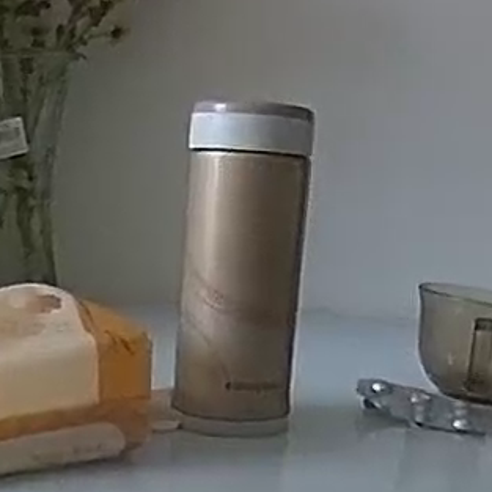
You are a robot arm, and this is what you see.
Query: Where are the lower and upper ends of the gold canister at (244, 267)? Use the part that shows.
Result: (228, 435) and (261, 101)
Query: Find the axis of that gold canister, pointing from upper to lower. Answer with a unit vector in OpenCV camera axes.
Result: [-0.09, 0.99, 0.06]
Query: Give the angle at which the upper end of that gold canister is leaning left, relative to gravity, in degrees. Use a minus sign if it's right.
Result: -1
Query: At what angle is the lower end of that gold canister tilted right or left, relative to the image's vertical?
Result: left by 6°
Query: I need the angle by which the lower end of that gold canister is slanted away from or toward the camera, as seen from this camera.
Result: away from the camera by 5°
